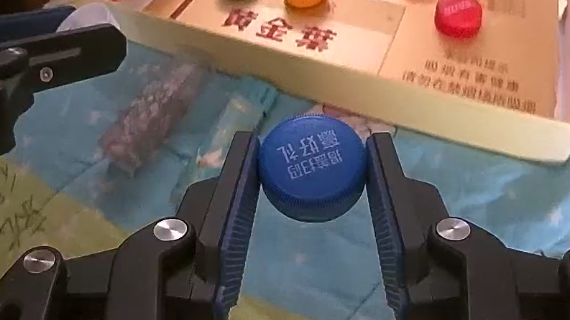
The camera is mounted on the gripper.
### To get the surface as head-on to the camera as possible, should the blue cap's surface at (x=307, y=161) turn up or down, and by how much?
turn it 24 deg down

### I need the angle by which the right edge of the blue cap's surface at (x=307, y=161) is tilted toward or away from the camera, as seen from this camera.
5 deg toward

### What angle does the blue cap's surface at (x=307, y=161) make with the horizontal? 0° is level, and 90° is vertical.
8 deg

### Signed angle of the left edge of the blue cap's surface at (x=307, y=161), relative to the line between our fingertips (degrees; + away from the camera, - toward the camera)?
3

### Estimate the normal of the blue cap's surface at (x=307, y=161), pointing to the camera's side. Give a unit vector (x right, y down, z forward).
[-0.11, -0.42, -0.90]

